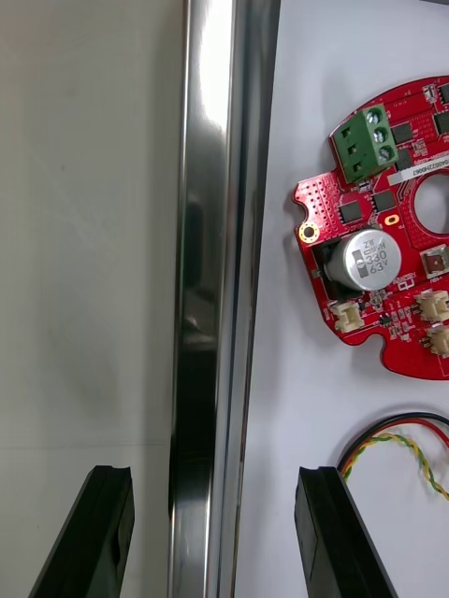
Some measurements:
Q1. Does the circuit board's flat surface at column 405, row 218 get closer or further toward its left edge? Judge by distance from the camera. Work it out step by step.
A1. Normal (right, down, forward): (0.07, 0.04, -1.00)
Result: closer

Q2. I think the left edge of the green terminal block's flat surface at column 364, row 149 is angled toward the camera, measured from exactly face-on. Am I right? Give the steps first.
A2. Normal (right, down, forward): (-0.90, 0.32, -0.31)
Result: no

